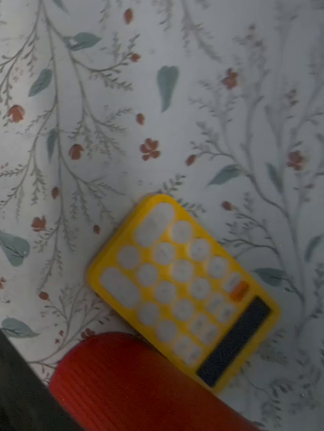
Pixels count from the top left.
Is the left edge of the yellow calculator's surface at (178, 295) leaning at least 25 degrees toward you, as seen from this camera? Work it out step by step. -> Normal (right, down, forward): [0.72, 0.16, -0.68]
Result: yes
